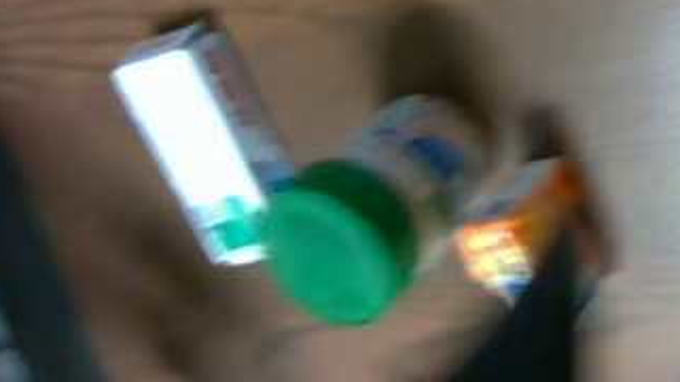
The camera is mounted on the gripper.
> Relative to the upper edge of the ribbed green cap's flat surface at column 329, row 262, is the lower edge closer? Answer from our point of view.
no
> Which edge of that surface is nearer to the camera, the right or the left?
the right edge
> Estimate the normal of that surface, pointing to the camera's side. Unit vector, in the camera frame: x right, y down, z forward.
(-0.58, 0.51, -0.64)
